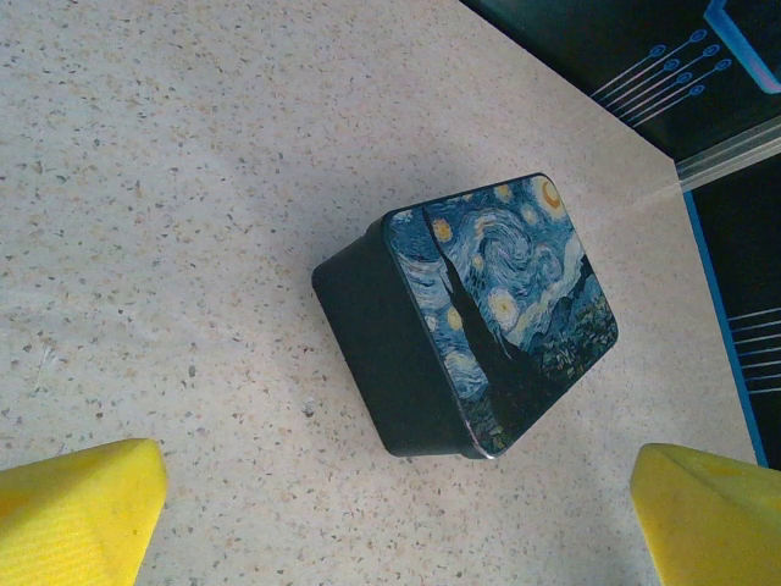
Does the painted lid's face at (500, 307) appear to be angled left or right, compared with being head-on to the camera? Right
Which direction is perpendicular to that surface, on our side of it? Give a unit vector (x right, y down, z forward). (0.59, -0.28, -0.75)
